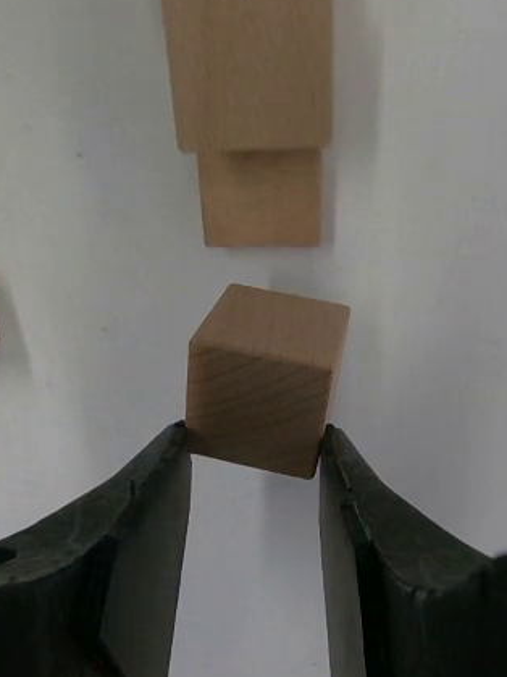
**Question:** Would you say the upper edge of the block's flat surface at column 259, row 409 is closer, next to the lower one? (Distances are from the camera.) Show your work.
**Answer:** Normal (right, down, forward): (-0.14, 0.52, -0.84)
Result: yes

